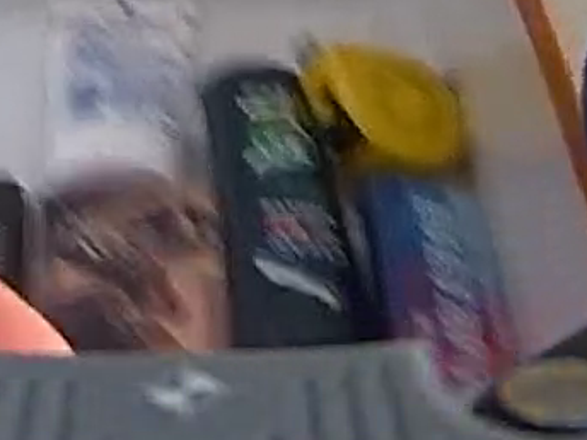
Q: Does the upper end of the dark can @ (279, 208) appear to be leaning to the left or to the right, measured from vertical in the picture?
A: To the left
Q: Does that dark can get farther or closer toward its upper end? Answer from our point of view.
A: Farther
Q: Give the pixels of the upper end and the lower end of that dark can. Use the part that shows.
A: (252, 62) and (305, 353)
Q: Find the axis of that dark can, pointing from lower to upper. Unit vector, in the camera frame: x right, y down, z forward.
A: (-0.14, -0.73, 0.67)
